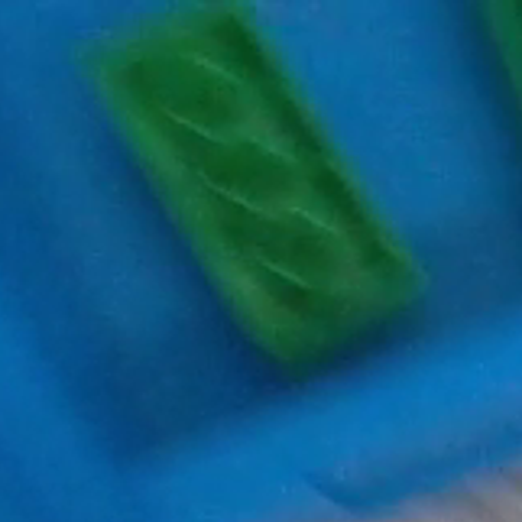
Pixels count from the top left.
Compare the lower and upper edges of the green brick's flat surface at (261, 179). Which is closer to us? Lower.
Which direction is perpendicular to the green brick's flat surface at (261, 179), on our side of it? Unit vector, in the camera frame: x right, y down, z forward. [-0.16, -0.33, -0.93]
